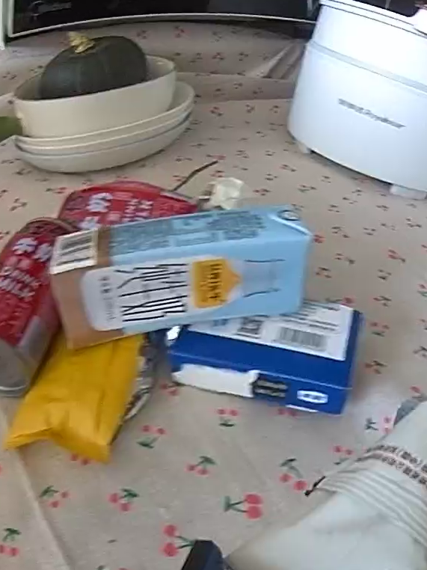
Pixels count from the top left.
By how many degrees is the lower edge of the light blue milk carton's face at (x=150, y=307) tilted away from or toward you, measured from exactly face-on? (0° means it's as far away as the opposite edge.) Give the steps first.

Normal (right, down, forward): x=0.18, y=0.53, z=-0.83
Result: 35 degrees away

